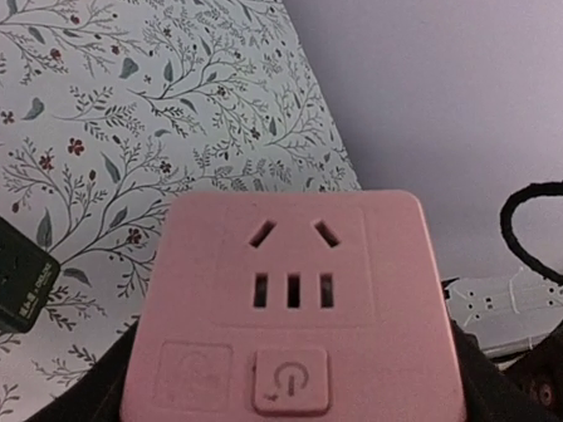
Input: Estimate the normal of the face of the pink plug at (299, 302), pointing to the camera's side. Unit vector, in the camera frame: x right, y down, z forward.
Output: (0.00, -0.67, -0.74)
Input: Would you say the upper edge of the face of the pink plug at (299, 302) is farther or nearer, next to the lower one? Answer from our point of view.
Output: Farther.
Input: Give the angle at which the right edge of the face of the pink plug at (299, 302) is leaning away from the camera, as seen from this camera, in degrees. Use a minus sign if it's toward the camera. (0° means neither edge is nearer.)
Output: 2
